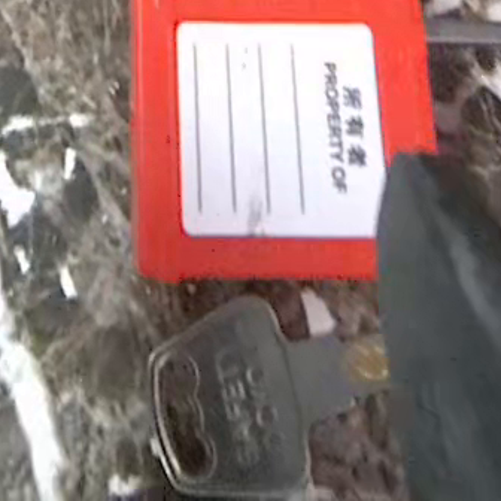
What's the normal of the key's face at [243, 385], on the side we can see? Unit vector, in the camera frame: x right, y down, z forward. (0.16, 0.08, -0.98)
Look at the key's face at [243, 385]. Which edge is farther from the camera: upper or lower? The lower edge
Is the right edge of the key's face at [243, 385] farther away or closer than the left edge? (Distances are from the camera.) Farther away
